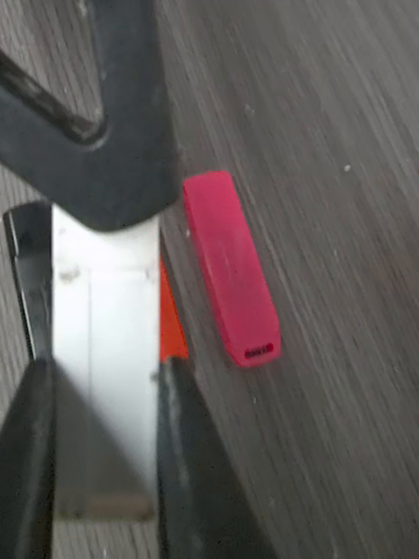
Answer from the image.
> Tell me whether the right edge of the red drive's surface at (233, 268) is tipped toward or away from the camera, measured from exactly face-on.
away
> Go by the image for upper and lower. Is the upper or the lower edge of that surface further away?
upper
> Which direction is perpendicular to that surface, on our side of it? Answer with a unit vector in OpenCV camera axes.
x=0.28, y=-0.17, z=-0.95
